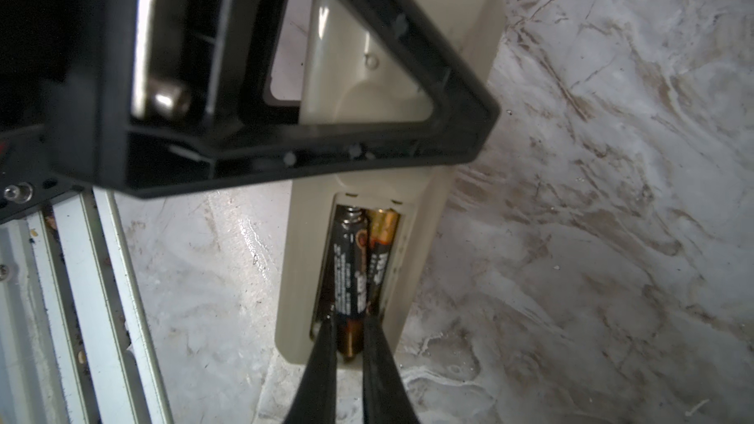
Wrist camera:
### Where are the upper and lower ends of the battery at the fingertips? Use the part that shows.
column 349, row 206 and column 349, row 358

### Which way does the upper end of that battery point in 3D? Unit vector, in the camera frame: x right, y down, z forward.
x=0.03, y=-0.94, z=-0.35

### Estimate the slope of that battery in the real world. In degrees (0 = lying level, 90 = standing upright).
22°

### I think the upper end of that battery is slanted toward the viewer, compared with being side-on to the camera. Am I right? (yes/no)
yes

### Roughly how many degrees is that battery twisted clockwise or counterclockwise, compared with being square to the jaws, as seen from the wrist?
0°

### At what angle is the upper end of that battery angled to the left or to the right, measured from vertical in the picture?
0°

